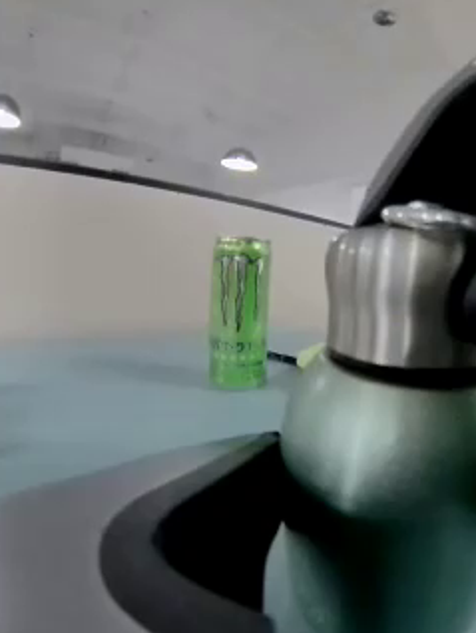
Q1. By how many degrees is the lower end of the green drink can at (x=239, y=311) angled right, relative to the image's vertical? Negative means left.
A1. -2

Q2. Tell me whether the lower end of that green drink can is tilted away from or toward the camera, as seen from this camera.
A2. Away

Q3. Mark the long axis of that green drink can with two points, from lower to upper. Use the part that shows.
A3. (x=238, y=387) and (x=243, y=236)

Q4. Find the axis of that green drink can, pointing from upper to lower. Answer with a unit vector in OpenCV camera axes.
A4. x=-0.03, y=0.99, z=0.17

